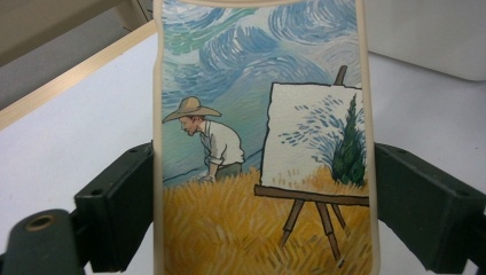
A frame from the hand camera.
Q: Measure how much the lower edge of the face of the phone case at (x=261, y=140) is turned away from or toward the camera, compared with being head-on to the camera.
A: 5° toward
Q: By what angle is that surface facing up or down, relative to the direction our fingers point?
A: 23° up
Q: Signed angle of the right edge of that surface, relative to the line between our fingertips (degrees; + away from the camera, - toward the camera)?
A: 1
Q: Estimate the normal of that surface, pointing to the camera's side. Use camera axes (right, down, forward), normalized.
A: [0.02, -0.09, -1.00]
